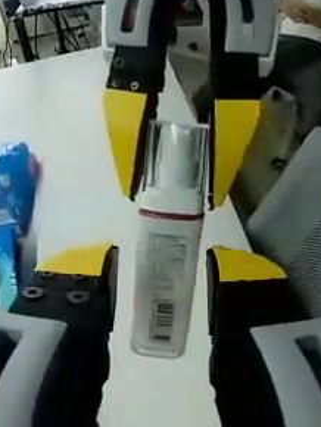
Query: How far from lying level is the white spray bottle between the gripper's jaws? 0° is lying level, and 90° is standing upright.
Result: 42°
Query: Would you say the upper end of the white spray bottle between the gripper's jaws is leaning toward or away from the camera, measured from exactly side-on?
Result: toward the camera
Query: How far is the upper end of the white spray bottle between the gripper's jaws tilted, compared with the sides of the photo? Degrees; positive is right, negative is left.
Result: 6
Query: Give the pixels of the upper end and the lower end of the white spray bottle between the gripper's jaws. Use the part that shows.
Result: (182, 123) and (156, 356)
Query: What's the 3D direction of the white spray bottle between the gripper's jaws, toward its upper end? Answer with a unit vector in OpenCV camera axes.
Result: [0.10, -0.98, -0.20]
